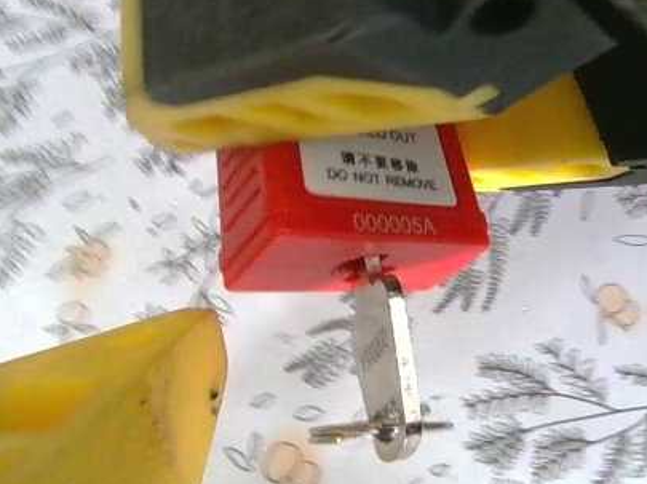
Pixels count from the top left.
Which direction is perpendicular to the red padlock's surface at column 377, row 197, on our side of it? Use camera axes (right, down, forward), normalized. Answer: x=0.43, y=-0.36, z=-0.82
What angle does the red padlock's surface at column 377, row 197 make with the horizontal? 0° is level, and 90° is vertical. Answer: 25°
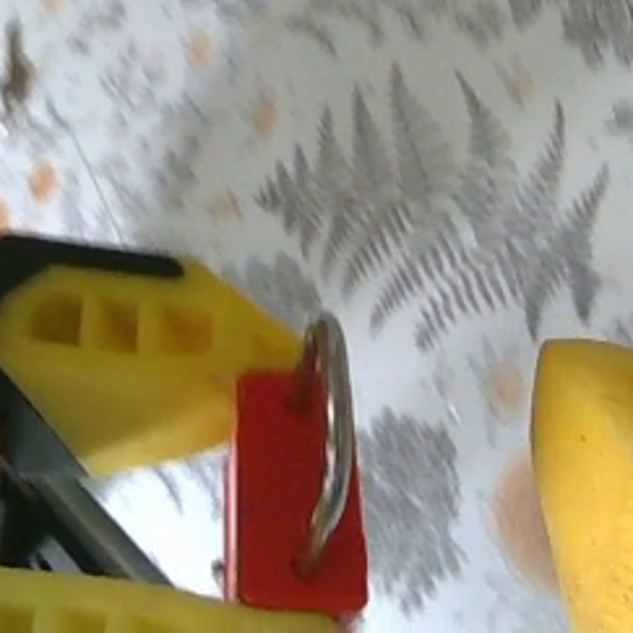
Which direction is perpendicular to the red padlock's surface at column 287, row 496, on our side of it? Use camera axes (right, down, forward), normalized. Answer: x=0.12, y=-0.47, z=-0.87
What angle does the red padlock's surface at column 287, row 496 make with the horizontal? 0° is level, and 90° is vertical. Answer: 54°
